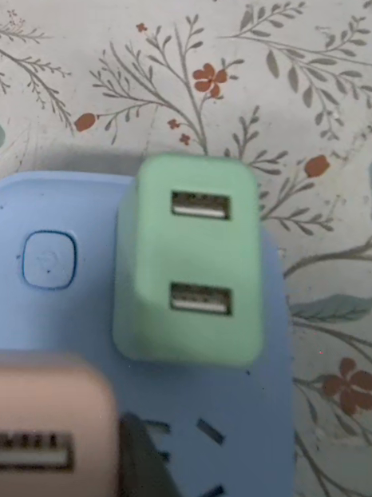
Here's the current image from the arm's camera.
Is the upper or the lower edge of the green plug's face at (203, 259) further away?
Upper
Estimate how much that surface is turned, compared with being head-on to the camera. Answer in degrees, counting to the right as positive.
15
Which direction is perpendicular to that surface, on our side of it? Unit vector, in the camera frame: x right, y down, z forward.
x=0.23, y=-0.16, z=-0.96
